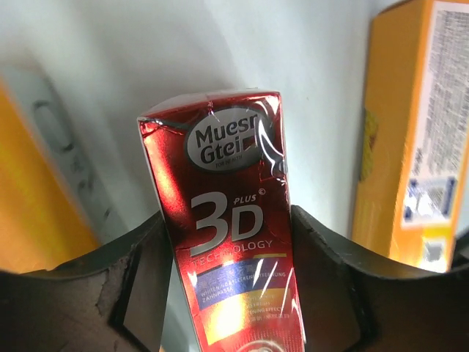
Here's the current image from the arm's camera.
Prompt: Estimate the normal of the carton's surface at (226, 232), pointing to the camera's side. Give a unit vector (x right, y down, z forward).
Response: (0.07, 0.27, -0.96)

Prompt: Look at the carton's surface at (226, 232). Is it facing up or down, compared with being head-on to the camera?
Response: down

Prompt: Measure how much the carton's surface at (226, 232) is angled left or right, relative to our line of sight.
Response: 3° right

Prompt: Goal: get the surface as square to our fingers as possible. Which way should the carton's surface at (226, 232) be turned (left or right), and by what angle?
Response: turn it 6° left

